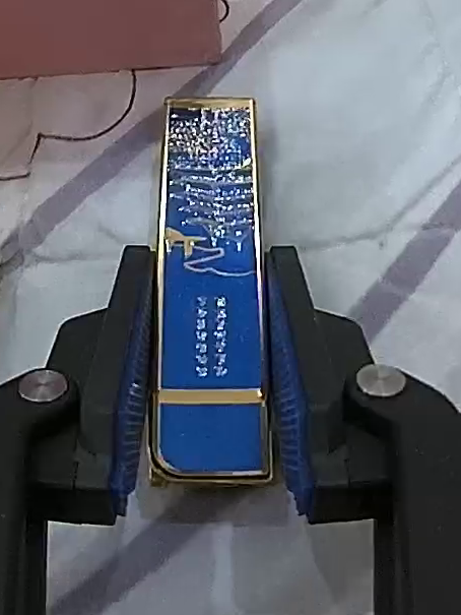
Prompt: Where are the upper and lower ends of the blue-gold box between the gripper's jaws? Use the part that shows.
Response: x=205, y=99 and x=213, y=484

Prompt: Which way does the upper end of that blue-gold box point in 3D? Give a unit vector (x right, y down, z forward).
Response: (-0.04, -0.92, 0.38)

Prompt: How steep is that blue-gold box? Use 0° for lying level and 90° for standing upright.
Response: 3 deg

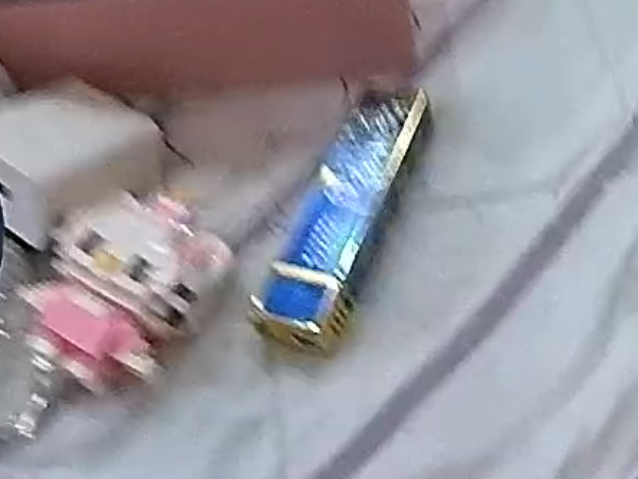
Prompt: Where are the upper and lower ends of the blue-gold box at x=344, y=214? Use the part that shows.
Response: x=403, y=82 and x=284, y=345

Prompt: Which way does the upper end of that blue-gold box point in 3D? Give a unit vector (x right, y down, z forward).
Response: (0.37, -0.82, 0.43)

